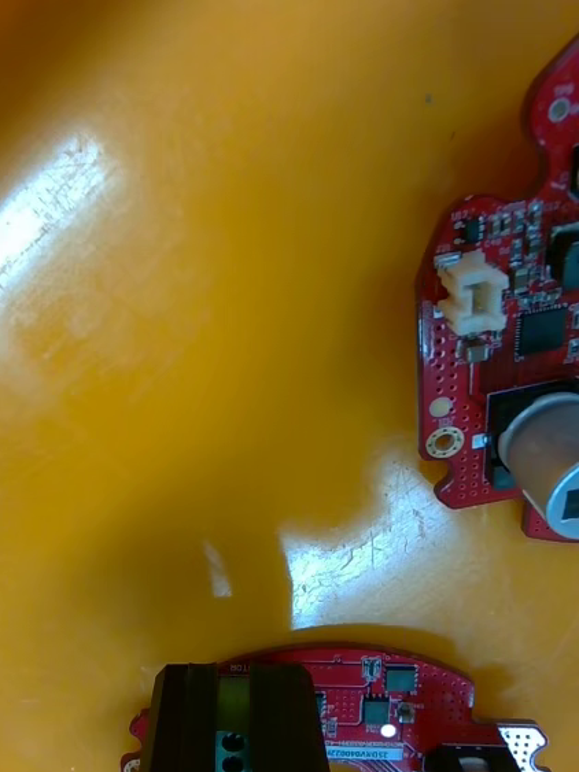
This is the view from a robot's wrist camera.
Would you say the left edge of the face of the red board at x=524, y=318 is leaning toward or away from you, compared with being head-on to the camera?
Toward
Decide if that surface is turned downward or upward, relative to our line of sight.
Down
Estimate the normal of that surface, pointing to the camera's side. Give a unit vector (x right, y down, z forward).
[0.13, 0.46, -0.88]
